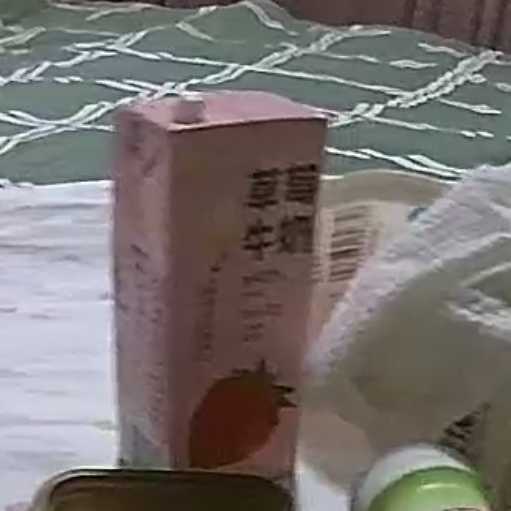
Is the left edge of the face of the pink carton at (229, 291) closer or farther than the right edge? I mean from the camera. closer
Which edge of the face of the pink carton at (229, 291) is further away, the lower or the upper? lower
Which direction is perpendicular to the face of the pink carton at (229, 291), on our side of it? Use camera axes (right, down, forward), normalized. [0.48, 0.32, -0.82]
